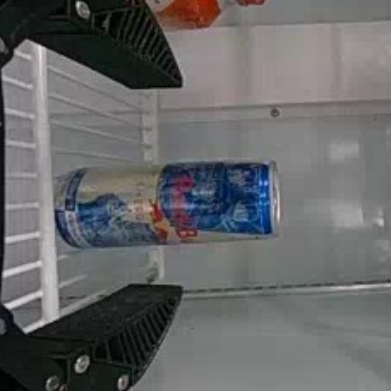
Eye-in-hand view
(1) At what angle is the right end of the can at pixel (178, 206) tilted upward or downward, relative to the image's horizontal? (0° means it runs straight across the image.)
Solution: 5° upward
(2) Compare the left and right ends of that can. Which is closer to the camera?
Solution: the right end
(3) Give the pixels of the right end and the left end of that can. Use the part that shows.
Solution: (278, 198) and (56, 216)
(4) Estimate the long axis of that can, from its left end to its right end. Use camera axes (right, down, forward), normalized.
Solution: (0.95, -0.08, -0.30)
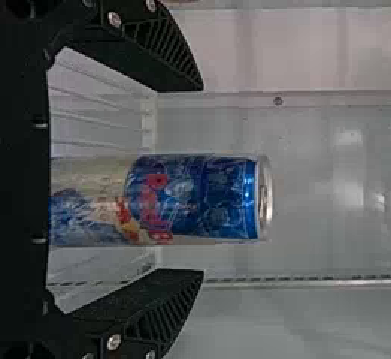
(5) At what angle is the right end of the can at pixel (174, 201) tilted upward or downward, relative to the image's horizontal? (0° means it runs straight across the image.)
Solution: 2° downward
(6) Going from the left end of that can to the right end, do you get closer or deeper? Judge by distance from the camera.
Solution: closer
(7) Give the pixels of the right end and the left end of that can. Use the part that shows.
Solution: (272, 204) and (48, 198)
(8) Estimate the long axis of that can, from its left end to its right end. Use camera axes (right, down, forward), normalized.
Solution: (0.93, 0.03, -0.37)
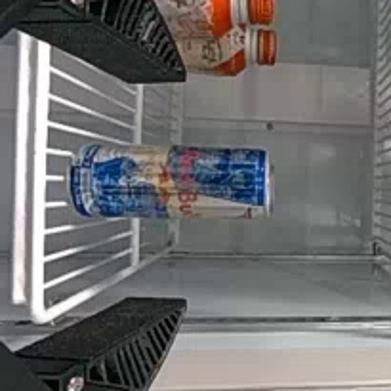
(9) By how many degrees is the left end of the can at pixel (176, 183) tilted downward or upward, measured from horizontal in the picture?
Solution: 1° downward
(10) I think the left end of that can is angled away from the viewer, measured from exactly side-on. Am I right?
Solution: yes
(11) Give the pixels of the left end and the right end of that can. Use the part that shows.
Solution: (68, 186) and (270, 181)
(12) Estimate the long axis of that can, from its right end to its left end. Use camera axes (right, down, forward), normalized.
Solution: (-0.98, 0.03, 0.20)
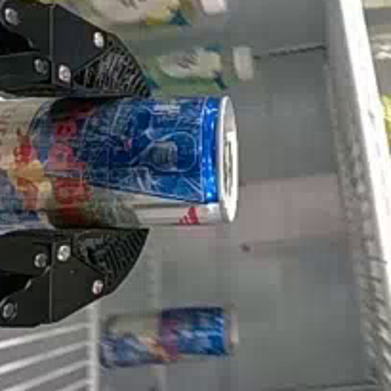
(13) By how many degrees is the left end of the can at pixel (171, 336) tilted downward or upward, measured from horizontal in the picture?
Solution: 8° downward
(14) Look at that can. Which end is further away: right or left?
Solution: the left end
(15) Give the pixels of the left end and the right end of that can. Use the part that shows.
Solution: (100, 346) and (236, 327)
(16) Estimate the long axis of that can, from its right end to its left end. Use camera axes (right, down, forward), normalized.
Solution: (-0.94, 0.16, 0.30)
